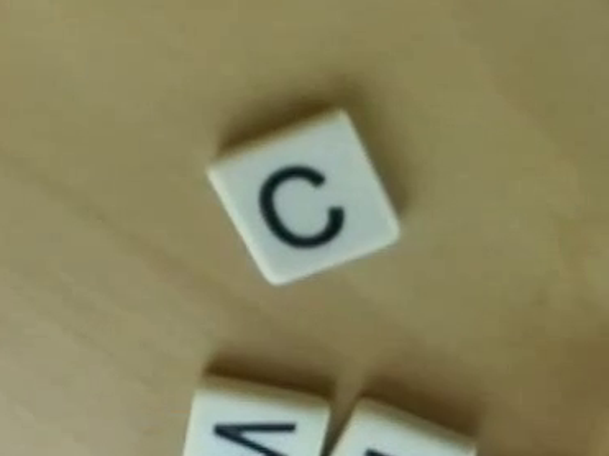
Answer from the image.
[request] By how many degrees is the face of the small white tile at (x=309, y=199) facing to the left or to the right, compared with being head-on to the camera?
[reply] 4° left
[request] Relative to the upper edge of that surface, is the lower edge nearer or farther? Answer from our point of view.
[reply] farther
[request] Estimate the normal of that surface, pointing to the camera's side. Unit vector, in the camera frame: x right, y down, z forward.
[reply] x=-0.07, y=0.45, z=-0.89
